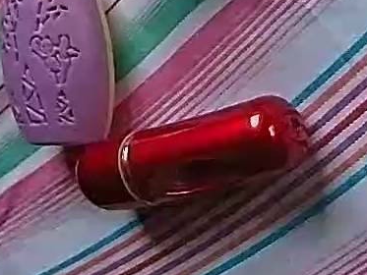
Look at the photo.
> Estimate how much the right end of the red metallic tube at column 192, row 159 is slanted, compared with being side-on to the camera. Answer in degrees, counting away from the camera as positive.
-29
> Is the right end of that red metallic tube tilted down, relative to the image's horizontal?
no
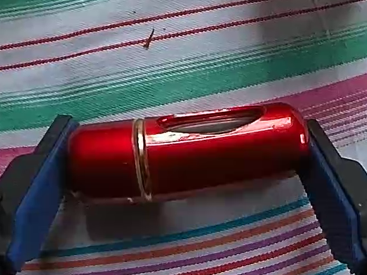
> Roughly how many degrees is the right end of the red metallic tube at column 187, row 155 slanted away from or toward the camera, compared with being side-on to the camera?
4 deg away from the camera
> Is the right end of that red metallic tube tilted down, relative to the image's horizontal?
no
